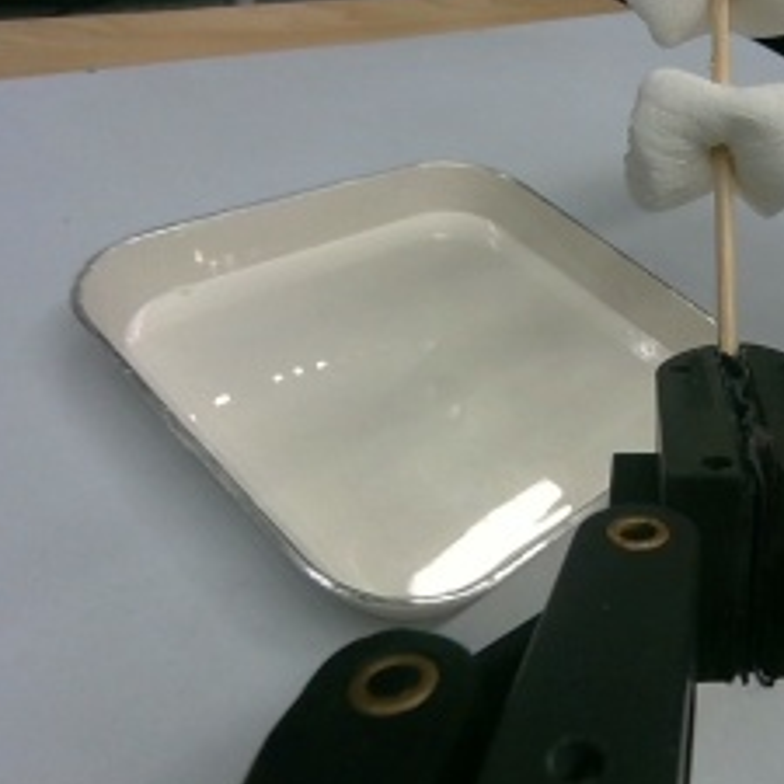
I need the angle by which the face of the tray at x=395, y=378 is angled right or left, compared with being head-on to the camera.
2 degrees right
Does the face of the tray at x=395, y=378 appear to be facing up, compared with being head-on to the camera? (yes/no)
yes
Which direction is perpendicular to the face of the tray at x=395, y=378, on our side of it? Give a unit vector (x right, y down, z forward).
[0.02, -0.70, -0.72]
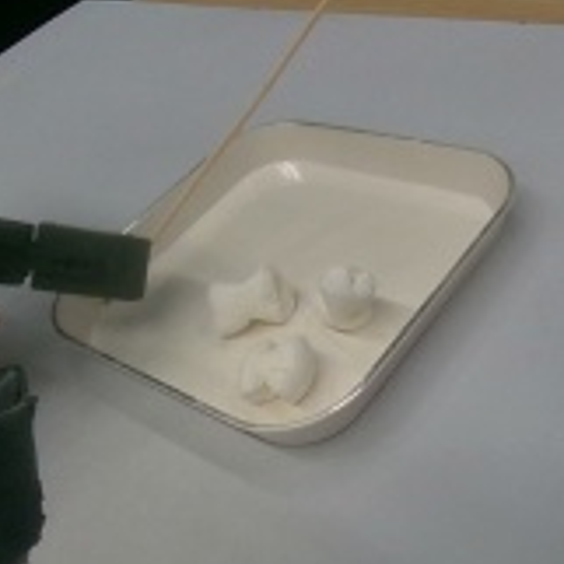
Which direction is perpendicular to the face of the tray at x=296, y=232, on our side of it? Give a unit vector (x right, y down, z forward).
[-0.30, -0.73, -0.61]
